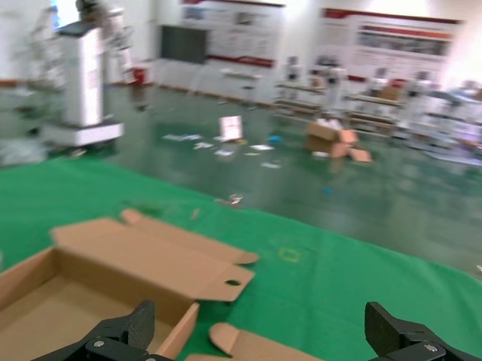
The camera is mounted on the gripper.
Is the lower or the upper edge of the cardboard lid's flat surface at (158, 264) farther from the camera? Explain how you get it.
Normal (right, down, forward): [0.23, -0.97, -0.10]
Result: upper

